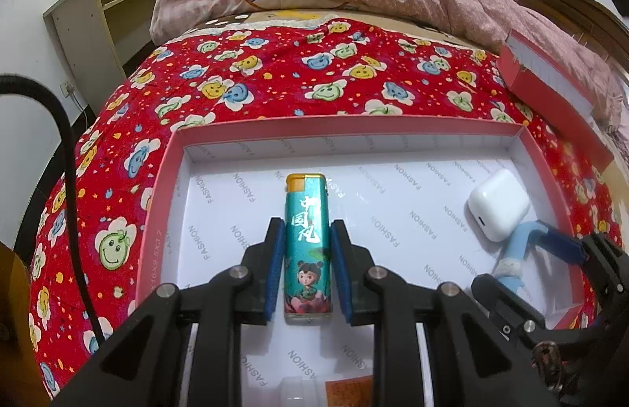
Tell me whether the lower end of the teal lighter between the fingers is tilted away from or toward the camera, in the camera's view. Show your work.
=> Ends: lower (305, 318); upper (308, 173)
Axis, upper to lower (right, down, forward): (0.00, 0.91, -0.41)
Result: toward the camera
